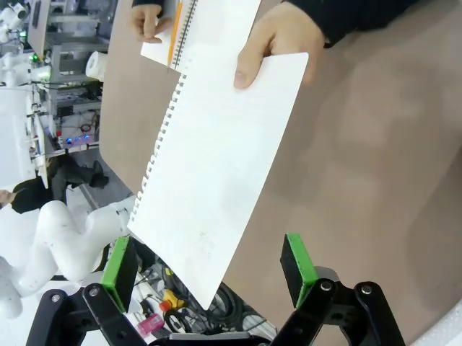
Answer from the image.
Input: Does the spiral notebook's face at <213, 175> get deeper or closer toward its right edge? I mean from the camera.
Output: Closer.
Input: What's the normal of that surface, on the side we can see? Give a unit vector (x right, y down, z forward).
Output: x=-0.54, y=-0.14, z=-0.83
